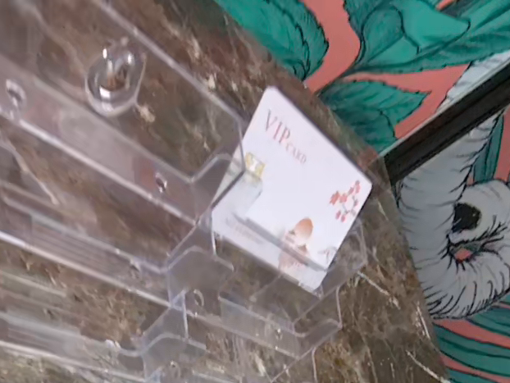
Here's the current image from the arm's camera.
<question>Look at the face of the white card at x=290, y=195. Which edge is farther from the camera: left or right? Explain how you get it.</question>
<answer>Normal (right, down, forward): [0.61, 0.28, -0.75]
Result: Right.</answer>
